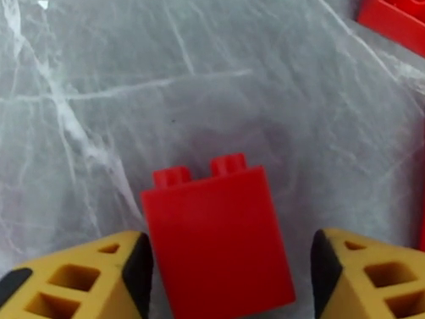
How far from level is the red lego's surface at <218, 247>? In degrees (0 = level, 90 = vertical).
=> 1°
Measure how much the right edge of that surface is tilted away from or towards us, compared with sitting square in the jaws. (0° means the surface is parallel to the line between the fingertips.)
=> away from us by 3°
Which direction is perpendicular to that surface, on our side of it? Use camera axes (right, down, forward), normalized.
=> (-0.01, -0.06, -1.00)
